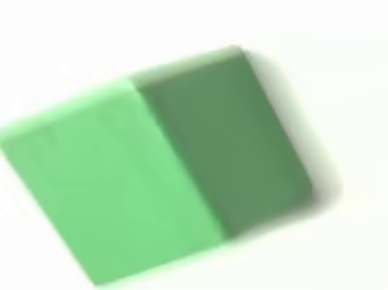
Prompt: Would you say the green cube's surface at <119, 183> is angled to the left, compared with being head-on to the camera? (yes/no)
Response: yes

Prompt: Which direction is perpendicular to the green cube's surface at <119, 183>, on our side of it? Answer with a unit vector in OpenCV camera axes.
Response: [-0.52, 0.29, -0.80]

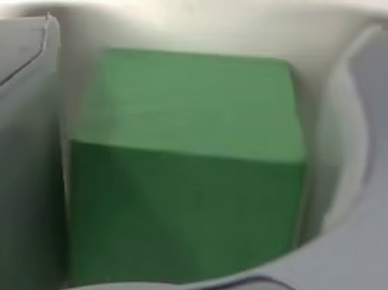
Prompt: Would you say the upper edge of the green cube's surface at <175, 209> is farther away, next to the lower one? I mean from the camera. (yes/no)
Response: no

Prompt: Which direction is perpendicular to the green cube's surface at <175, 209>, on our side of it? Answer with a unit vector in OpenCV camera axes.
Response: [-0.01, 0.47, -0.88]

